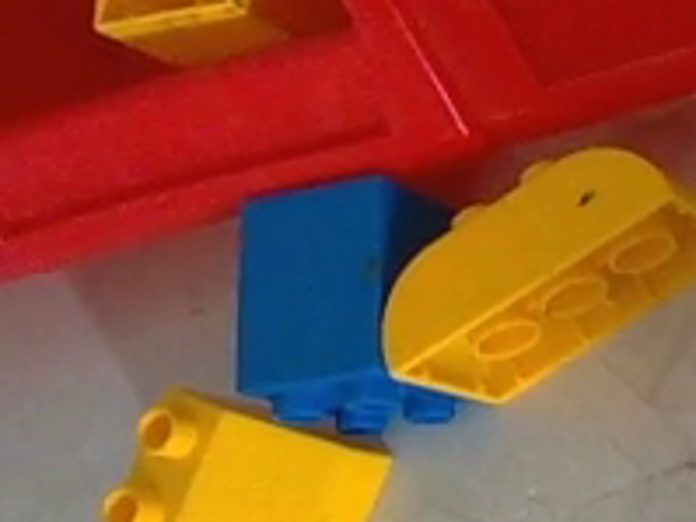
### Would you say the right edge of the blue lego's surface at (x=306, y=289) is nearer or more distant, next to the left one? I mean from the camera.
nearer

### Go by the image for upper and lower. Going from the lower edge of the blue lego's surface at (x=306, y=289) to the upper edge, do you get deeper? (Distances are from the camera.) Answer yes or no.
yes

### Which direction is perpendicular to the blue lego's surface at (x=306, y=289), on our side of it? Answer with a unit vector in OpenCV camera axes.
[-0.65, -0.25, -0.72]

